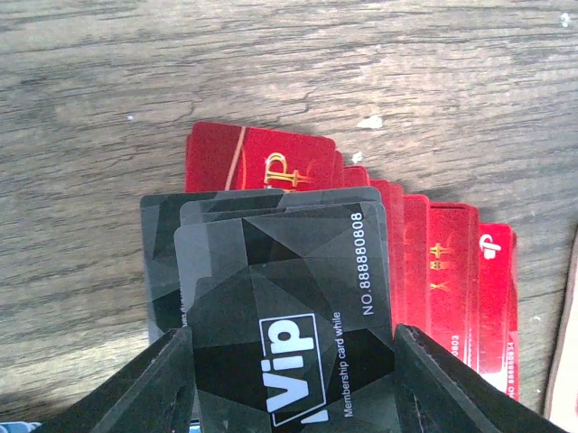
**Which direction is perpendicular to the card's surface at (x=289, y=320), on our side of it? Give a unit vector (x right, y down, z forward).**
(-0.03, 0.02, -1.00)

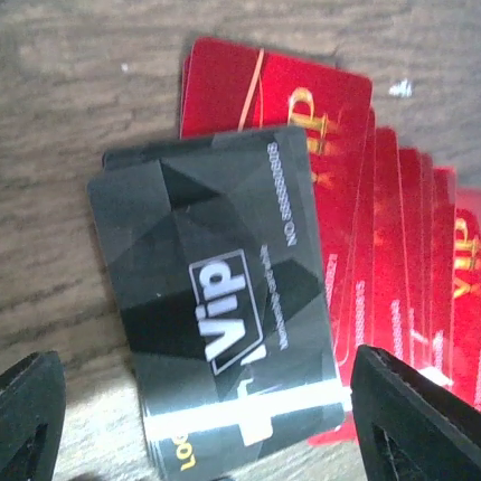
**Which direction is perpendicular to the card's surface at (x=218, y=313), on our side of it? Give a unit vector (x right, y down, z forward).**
(0.33, 0.12, -0.94)

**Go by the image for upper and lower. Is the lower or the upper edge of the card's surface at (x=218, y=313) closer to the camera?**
upper

